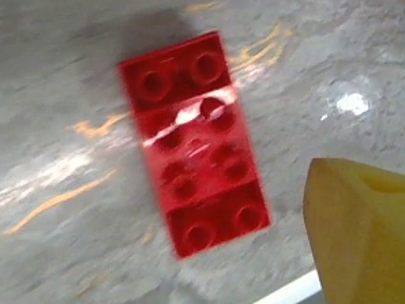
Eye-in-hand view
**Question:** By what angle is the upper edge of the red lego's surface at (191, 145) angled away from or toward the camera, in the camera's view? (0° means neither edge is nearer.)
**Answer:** 20 deg toward

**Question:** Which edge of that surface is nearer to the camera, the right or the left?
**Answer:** left

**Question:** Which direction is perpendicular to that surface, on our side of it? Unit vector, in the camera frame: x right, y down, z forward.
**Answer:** x=0.20, y=0.35, z=-0.91

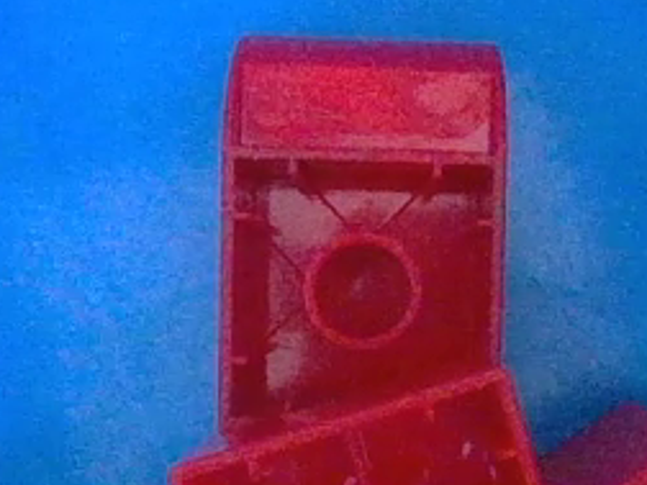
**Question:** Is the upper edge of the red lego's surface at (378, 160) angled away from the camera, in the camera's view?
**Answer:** yes

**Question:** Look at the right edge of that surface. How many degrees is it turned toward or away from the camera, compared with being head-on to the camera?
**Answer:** 1 deg toward

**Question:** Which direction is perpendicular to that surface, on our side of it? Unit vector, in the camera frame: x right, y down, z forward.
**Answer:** x=-0.06, y=-0.20, z=-0.98

